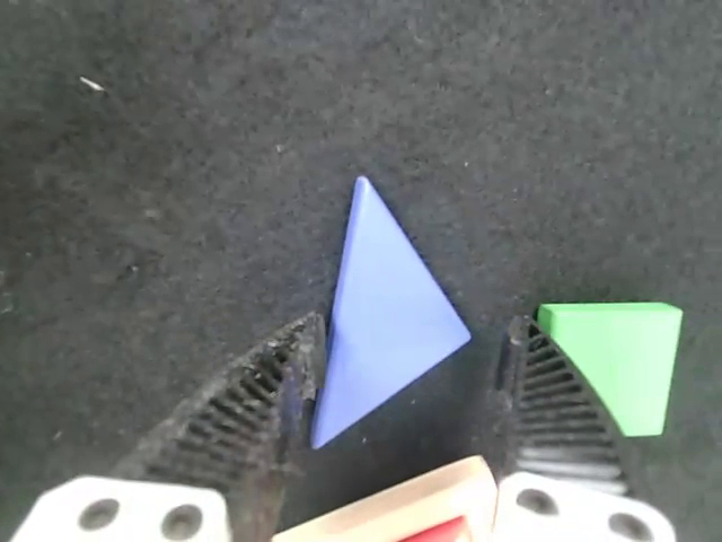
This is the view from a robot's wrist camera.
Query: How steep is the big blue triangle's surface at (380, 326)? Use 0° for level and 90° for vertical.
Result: 2 degrees
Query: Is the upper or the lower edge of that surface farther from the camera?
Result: lower
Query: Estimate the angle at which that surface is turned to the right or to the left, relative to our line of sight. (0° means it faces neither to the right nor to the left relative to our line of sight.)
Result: 13 degrees right
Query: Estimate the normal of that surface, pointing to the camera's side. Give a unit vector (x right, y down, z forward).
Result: x=0.17, y=0.23, z=-0.96
